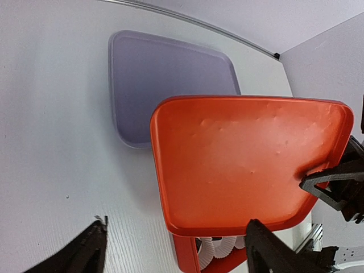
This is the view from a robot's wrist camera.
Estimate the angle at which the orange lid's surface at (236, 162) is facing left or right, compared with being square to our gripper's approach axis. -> left by 4°
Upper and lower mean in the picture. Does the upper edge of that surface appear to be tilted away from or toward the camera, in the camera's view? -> toward the camera
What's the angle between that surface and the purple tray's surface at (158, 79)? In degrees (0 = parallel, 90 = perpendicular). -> 57°
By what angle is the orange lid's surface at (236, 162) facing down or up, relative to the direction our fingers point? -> down by 7°
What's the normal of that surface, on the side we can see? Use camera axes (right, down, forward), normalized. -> (-0.05, 0.54, -0.84)
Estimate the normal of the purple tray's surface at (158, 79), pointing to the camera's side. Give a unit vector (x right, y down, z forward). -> (0.55, -0.20, -0.81)
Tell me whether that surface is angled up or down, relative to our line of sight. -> up
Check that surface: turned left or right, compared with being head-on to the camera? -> right
